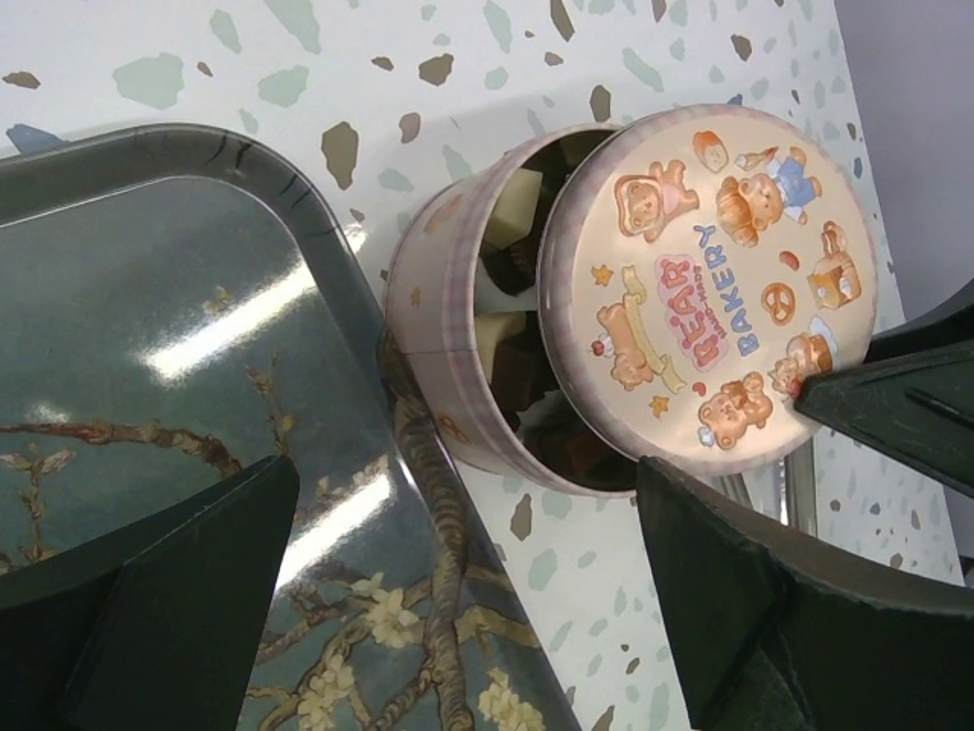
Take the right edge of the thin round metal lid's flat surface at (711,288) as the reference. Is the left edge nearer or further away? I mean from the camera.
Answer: Nearer
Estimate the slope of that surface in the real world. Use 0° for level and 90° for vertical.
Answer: 18°
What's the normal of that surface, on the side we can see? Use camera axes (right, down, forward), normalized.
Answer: [0.26, 0.05, -0.97]
